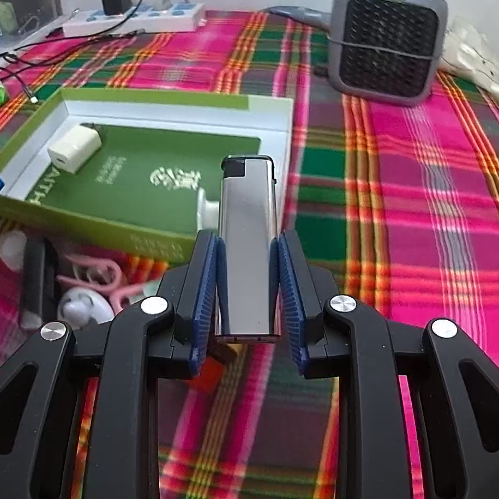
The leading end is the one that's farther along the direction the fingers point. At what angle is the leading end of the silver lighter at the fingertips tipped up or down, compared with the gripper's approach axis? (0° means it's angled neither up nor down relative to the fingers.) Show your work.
Ends: upper (x=246, y=154); lower (x=247, y=342)
Axis, lower to upper (right, down, forward): [-0.01, -0.94, 0.34]
Fingers: [-0.02, -0.51, 0.86]
Result: Up by 40°.
